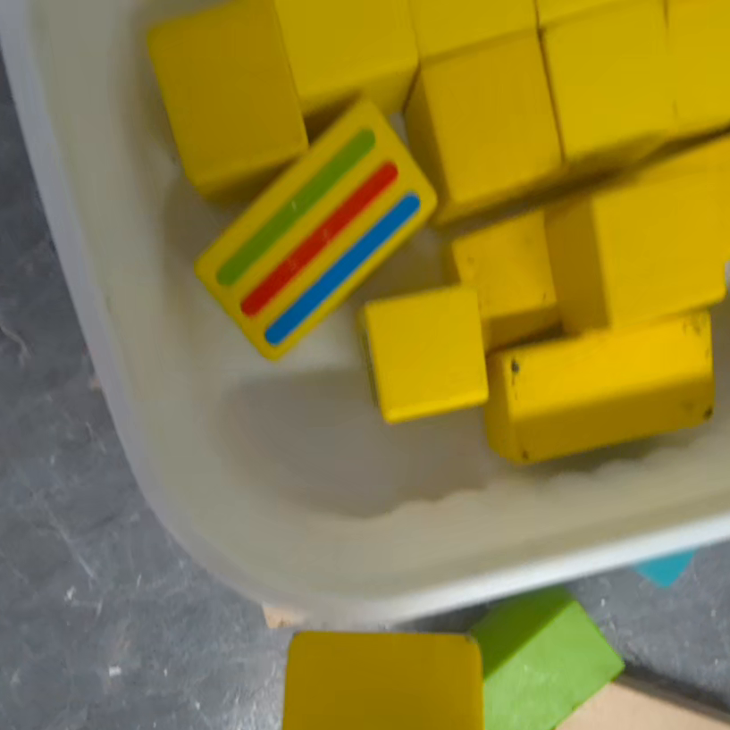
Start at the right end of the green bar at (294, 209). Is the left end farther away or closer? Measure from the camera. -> closer
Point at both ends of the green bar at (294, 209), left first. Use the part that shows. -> (219, 282) and (373, 132)
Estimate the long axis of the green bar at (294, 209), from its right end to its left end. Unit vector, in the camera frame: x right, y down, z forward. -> x=-0.76, y=0.65, z=-0.09
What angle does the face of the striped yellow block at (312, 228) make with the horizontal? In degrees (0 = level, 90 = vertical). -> 2 degrees
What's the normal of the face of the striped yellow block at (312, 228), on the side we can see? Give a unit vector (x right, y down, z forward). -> x=0.11, y=0.02, z=-0.99
